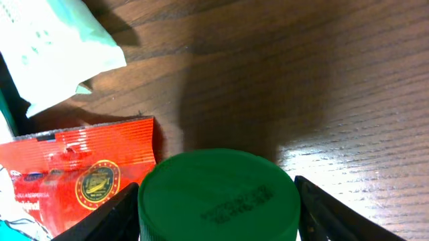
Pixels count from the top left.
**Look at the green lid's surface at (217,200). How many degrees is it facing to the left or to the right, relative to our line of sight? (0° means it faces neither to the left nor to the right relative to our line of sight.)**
3 degrees right

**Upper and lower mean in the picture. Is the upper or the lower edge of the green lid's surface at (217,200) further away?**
Upper

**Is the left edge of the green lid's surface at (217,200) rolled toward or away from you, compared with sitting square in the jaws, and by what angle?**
2 degrees toward

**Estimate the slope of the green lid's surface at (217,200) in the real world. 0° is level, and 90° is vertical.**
74 degrees

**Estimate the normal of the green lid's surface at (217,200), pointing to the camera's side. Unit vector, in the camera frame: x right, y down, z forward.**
(0.04, -0.83, -0.56)

